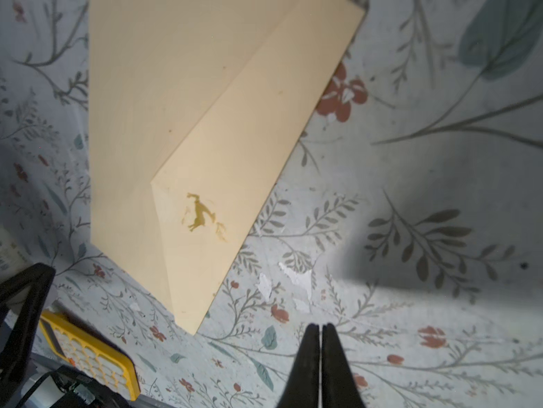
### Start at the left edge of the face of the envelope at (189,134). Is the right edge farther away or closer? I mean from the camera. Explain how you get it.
Normal (right, down, forward): x=-0.52, y=0.37, z=-0.77
Result: Closer.

